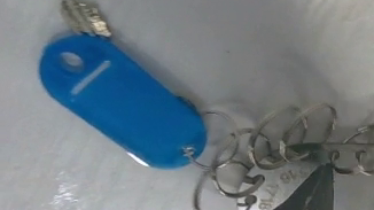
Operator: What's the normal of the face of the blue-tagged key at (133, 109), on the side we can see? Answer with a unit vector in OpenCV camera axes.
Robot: x=0.01, y=0.38, z=-0.93
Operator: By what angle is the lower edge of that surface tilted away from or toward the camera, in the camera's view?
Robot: 23 degrees away
